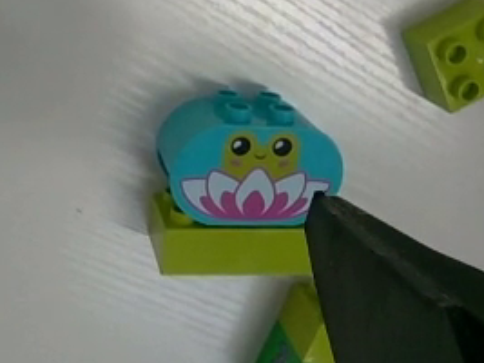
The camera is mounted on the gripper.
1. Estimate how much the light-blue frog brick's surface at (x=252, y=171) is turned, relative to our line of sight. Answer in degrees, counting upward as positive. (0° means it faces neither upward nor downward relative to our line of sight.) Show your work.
Normal (right, down, forward): [0.25, 0.38, -0.89]
Result: -23
